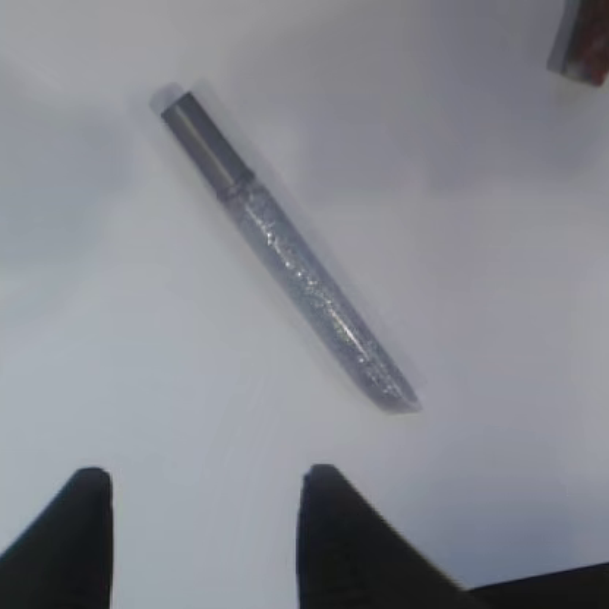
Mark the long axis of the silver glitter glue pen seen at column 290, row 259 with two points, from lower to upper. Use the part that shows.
column 408, row 416 and column 172, row 102

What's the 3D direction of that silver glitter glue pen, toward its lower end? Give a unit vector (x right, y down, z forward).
(0.57, 0.76, 0.32)

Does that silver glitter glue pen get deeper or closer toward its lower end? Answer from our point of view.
Deeper

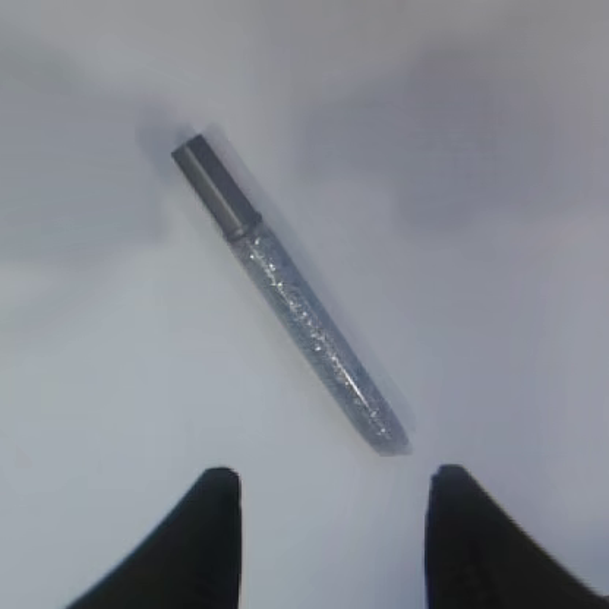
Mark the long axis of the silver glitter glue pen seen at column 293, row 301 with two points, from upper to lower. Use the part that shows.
column 186, row 142 and column 397, row 456

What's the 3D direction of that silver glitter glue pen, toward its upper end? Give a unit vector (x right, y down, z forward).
(-0.54, -0.80, -0.26)

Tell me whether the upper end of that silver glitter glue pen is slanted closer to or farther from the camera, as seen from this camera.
Closer

